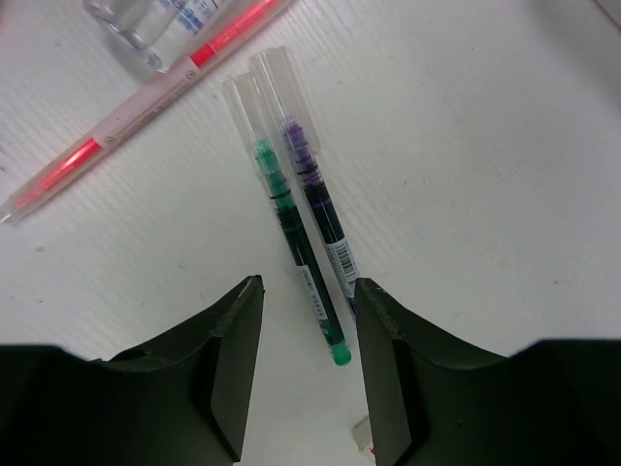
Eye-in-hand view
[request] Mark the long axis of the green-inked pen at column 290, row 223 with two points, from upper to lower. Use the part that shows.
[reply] column 233, row 78 and column 346, row 363
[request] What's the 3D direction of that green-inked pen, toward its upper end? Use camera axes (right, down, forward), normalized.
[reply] x=-0.34, y=-0.89, z=-0.29
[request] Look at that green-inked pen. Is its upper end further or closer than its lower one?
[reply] Closer.
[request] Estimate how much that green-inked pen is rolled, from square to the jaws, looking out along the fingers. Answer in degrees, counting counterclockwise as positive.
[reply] 22
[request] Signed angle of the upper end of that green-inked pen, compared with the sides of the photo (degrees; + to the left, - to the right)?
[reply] 21
